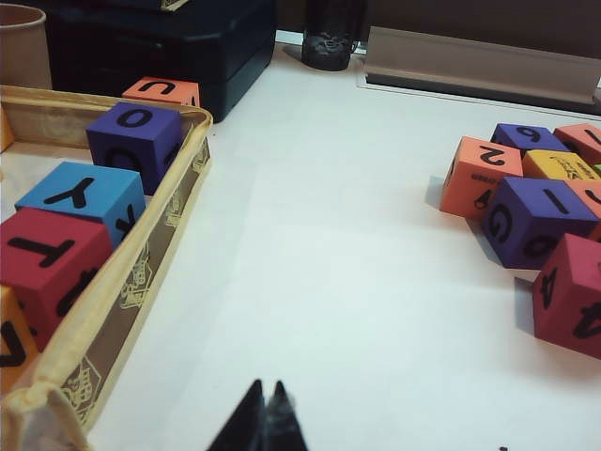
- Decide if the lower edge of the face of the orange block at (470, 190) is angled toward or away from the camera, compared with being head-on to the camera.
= Away
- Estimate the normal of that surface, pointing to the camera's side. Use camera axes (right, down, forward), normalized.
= (-0.33, 0.56, -0.76)
